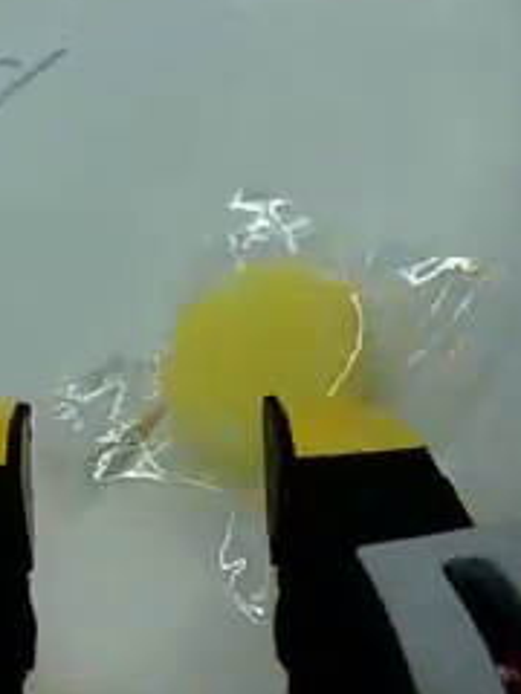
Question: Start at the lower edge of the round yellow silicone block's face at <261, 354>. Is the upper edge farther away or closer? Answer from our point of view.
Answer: farther away

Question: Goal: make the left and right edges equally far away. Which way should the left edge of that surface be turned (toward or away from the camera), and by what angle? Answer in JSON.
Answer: {"turn": "toward", "degrees": 6}

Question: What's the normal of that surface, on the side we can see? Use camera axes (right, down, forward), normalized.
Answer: [-0.10, -0.46, -0.88]

